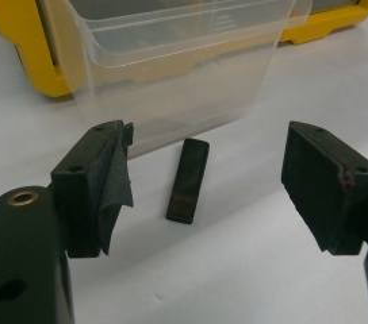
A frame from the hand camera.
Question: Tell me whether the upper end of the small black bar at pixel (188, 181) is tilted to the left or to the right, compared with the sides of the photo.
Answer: Right

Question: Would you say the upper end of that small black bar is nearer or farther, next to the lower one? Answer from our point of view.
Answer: Farther

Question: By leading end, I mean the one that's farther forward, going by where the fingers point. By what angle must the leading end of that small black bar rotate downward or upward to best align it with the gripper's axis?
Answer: Turn it 35° down

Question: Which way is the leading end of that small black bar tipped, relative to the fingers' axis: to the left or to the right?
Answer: Right

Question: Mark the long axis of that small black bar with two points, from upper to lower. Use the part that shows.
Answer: (198, 140) and (177, 222)

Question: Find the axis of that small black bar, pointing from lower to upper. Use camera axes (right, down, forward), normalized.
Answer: [0.22, -0.78, 0.59]

